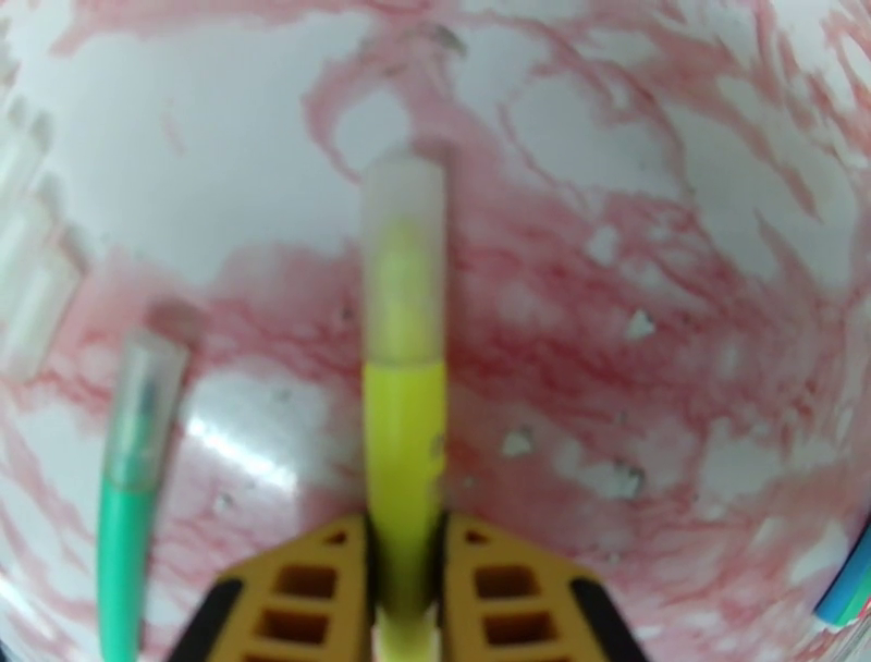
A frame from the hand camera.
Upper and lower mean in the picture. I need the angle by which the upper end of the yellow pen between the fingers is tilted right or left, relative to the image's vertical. 0 deg
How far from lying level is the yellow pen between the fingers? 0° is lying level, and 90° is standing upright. 6 deg
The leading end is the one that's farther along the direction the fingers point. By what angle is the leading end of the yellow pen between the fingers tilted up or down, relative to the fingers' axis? Up by 62 deg
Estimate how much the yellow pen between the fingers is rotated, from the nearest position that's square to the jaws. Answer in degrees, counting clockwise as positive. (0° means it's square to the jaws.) 1
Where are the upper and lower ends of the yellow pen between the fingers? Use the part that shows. [407, 152] and [404, 661]
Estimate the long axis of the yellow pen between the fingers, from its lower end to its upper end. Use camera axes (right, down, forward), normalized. x=0.01, y=-1.00, z=-0.02
